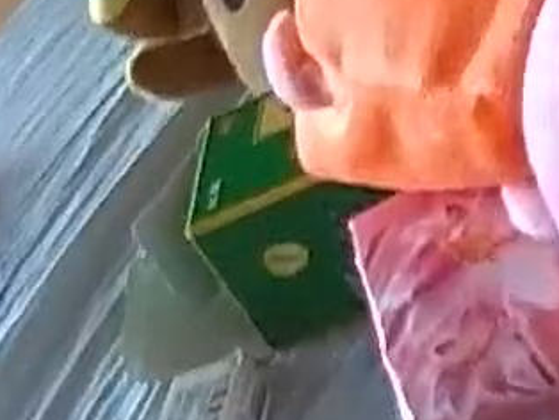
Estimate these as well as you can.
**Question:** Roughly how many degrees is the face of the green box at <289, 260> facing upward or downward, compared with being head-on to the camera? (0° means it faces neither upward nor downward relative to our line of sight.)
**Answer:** Down by 37°.

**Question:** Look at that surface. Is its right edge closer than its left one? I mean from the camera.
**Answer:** Yes.

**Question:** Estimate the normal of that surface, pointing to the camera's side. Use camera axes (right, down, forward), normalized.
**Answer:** (-0.16, 0.56, -0.81)

